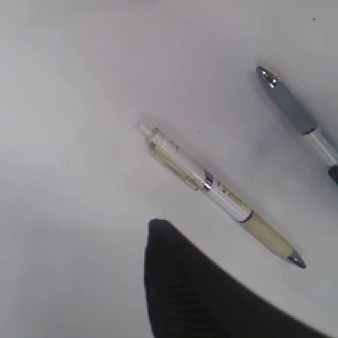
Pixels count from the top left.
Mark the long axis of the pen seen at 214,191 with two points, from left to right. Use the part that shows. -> 136,126 and 306,266
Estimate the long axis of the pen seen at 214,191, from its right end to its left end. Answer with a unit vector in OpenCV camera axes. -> x=-0.72, y=-0.62, z=-0.31
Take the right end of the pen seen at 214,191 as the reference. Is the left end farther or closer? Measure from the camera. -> Closer.
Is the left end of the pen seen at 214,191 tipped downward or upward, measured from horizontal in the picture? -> Upward.
